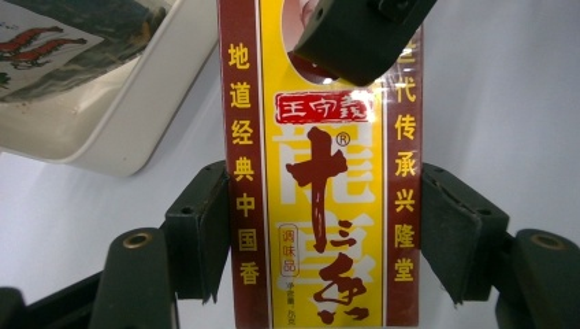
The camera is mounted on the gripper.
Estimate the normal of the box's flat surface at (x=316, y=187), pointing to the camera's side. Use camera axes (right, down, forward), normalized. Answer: (-0.03, 0.08, -1.00)
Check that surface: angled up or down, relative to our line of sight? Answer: down
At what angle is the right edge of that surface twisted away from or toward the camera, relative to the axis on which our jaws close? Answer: 2 degrees toward
